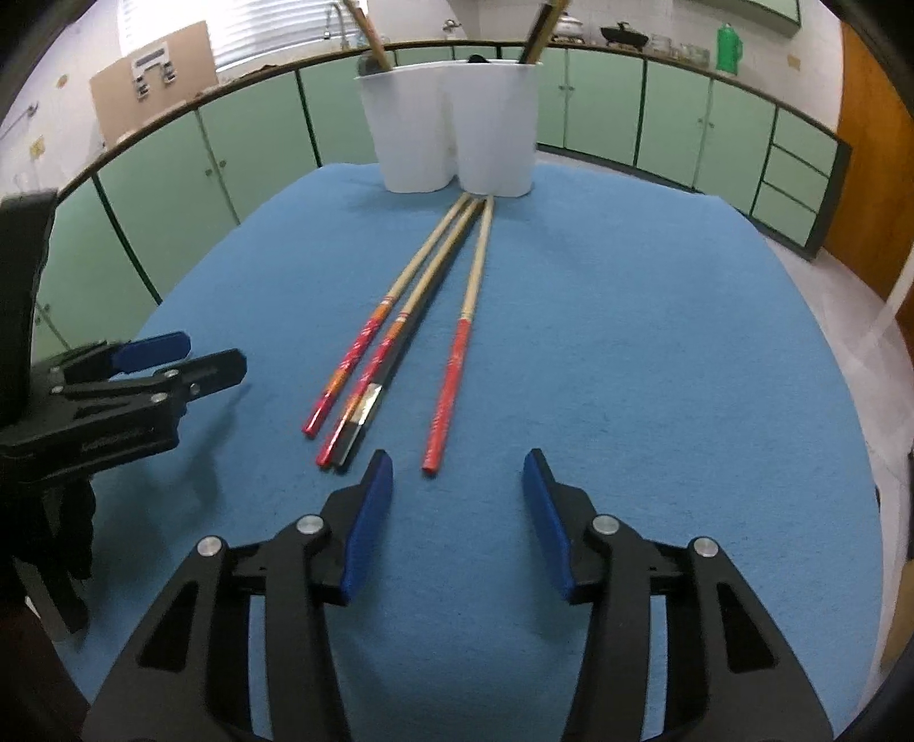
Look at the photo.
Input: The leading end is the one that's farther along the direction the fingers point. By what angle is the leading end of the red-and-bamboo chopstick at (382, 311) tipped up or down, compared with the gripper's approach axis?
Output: up by 39°
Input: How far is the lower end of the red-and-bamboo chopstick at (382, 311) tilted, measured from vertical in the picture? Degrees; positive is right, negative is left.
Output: -34
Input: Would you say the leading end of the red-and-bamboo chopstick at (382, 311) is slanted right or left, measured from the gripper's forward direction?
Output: right
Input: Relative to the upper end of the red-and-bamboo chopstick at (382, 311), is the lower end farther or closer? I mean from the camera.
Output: closer
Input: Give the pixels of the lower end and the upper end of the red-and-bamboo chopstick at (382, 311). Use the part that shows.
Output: (306, 436) and (467, 193)
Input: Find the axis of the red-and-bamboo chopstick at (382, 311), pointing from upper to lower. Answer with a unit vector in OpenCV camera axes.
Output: [-0.31, 0.76, -0.57]
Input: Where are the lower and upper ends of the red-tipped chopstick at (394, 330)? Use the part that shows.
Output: (319, 466) and (478, 200)
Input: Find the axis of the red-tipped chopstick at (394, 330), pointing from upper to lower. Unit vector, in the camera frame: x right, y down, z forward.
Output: [-0.31, 0.76, -0.58]
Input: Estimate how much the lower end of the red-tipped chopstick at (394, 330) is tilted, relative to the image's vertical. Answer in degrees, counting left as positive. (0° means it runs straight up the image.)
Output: 31
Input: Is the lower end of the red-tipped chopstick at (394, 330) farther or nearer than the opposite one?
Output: nearer
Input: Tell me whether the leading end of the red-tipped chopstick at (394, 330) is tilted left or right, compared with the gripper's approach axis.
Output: right
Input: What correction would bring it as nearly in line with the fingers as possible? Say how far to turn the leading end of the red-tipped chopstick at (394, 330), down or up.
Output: turn it down by 38°
